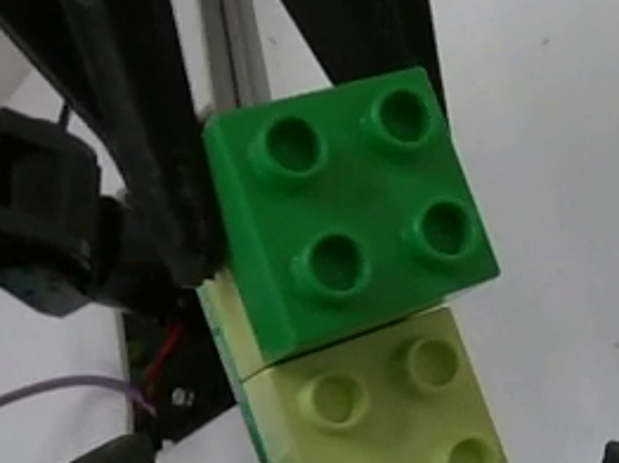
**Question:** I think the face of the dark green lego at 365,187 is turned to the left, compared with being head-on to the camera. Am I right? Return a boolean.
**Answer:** false

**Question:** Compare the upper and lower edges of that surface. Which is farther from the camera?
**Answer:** the upper edge

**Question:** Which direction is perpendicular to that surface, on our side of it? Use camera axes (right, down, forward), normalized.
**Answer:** [0.18, -0.27, -0.95]

